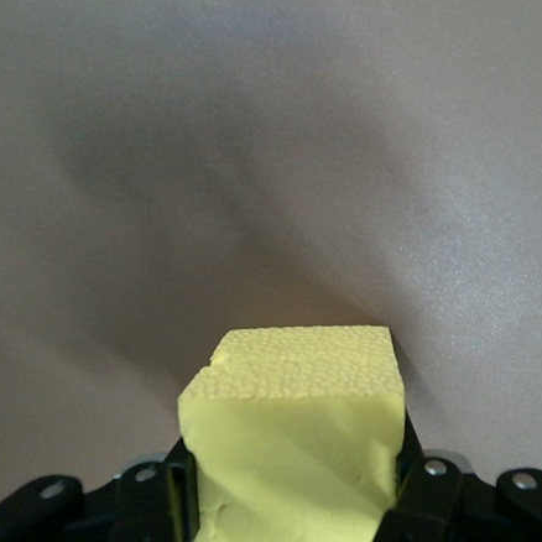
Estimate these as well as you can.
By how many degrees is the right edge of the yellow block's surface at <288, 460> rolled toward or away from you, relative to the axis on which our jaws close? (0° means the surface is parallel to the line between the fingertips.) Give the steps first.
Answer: Normal (right, down, forward): x=-0.13, y=0.16, z=-0.98
Line between the fingertips: x=0.99, y=-0.01, z=-0.13
Result: 1 degree toward me
